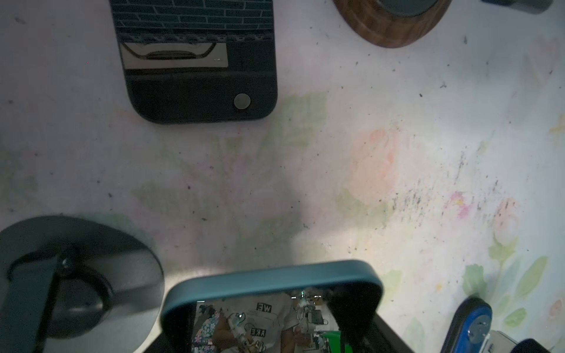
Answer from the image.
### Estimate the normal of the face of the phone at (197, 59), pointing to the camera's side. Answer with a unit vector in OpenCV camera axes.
(0.30, 0.12, -0.94)

